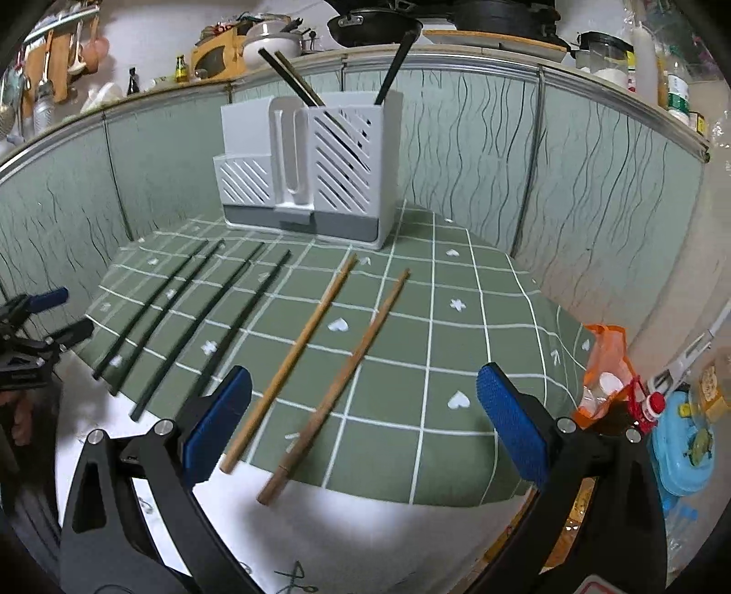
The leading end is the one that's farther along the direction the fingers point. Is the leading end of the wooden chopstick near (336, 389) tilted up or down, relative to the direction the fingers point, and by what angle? 25 degrees up
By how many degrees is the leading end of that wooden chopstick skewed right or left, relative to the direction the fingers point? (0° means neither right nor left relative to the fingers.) 28 degrees right
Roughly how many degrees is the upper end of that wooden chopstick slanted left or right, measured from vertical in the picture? 32 degrees right
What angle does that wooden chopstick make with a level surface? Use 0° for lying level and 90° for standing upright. 1 degree
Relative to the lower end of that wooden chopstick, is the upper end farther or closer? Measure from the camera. farther
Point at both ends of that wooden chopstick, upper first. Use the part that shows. (409, 269) and (261, 503)
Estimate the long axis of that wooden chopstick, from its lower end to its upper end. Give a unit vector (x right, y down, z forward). [0.42, -0.59, 0.69]
